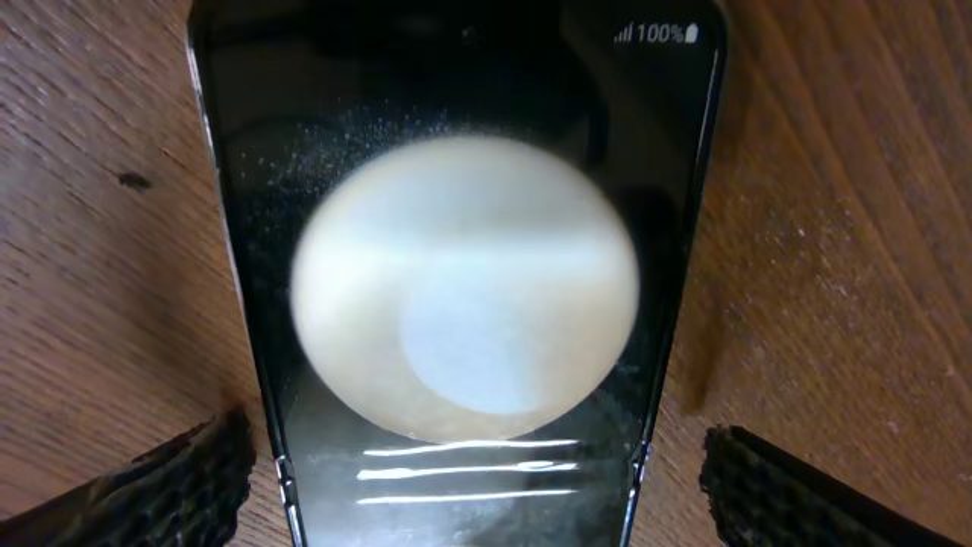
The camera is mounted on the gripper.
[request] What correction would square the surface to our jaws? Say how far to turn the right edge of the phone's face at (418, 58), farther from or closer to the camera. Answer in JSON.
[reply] {"turn": "closer", "degrees": 5}
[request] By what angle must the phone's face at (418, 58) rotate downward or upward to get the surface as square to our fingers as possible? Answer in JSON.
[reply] {"turn": "down", "degrees": 4}
